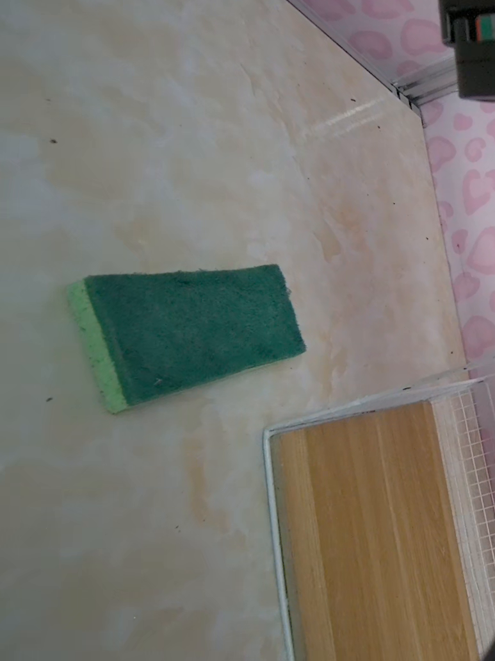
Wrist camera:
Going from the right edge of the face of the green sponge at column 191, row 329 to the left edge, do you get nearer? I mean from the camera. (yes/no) Yes.
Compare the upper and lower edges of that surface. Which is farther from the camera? The upper edge.
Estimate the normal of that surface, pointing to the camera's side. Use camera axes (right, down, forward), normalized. [0.62, -0.26, -0.74]
